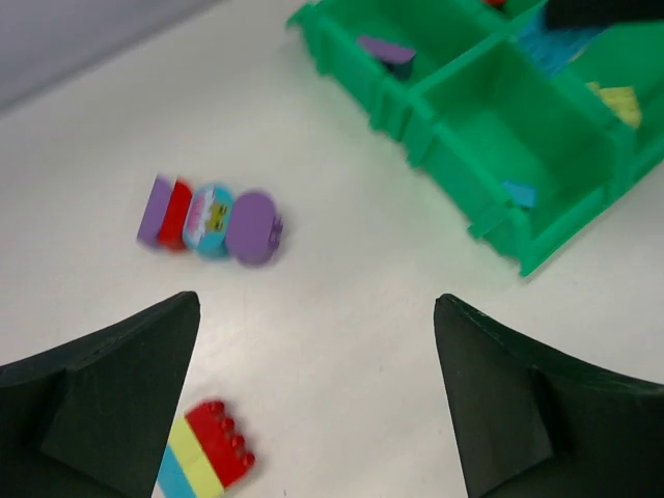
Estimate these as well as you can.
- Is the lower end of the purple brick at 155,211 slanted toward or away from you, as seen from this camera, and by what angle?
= Toward by 17 degrees.
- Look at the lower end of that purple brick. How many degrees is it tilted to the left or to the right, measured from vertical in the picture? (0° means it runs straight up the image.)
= Left by 18 degrees.
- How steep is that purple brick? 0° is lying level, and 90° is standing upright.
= 0 degrees.
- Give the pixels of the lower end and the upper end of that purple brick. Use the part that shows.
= 144,245 and 165,178
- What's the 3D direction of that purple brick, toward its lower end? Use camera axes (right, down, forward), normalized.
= x=-0.17, y=0.94, z=-0.30
